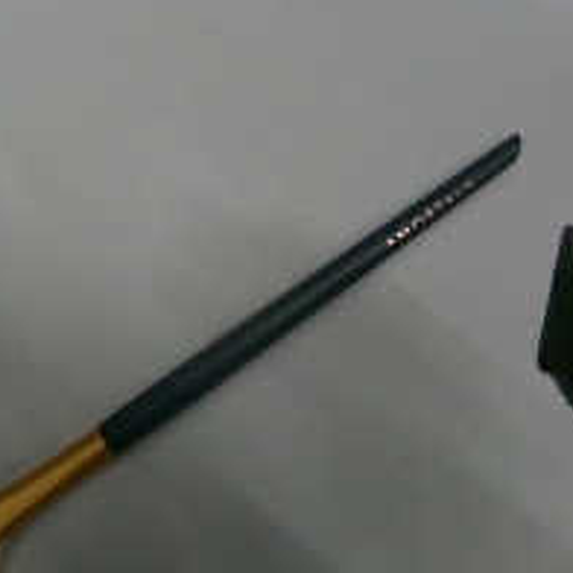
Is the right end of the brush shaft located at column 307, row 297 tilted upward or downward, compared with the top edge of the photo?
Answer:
Upward.
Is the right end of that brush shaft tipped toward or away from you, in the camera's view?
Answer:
Away from me.
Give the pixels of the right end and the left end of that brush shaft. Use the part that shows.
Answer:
column 521, row 142 and column 106, row 442
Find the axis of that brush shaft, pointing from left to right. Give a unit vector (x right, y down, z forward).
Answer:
x=0.80, y=-0.58, z=0.14
